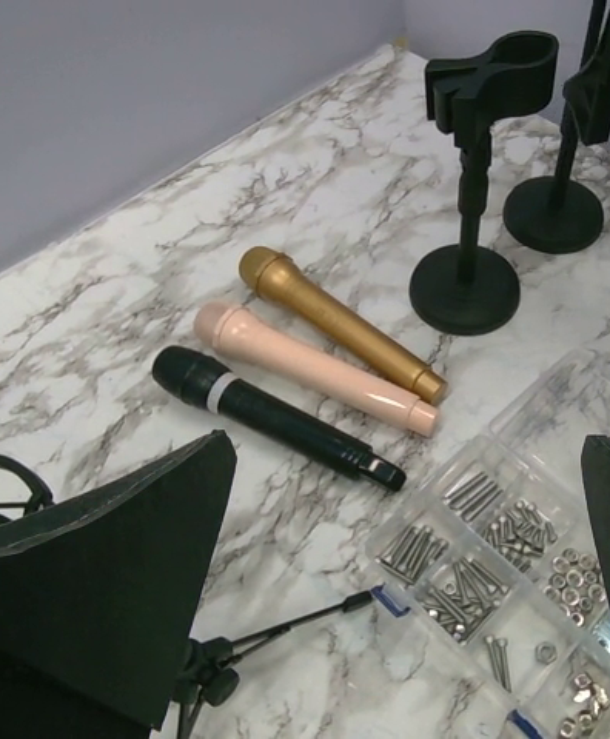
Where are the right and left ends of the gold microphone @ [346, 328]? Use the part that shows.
[442, 398] and [244, 254]
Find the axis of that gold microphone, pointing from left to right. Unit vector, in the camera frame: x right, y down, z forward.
x=0.71, y=0.56, z=-0.42
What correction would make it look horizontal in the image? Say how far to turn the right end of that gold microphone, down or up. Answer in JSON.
{"turn": "up", "degrees": 36}
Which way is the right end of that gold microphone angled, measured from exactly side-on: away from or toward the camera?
Toward.
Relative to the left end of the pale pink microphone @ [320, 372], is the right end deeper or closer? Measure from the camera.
Closer.
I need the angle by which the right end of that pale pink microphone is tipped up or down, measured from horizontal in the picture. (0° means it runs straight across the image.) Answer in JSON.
{"direction": "down", "degrees": 25}
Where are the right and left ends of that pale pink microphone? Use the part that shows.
[436, 425] and [196, 315]
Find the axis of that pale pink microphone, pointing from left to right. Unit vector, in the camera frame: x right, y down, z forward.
x=0.85, y=0.40, z=-0.35
